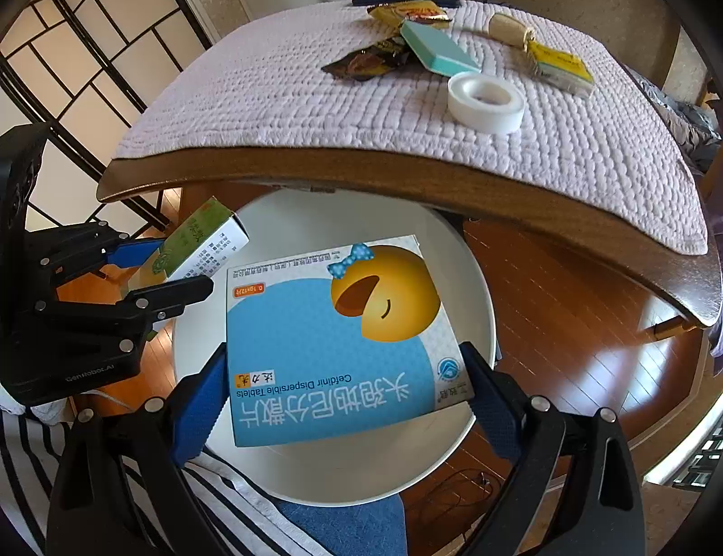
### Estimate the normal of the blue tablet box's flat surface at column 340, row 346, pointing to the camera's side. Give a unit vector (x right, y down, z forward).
x=0.02, y=-0.52, z=-0.85

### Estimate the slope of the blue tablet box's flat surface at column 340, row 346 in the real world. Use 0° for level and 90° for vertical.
15 deg

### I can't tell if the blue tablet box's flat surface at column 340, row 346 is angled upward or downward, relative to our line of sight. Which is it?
Upward

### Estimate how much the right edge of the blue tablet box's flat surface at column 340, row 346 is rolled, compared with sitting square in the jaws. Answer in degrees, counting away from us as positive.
-2

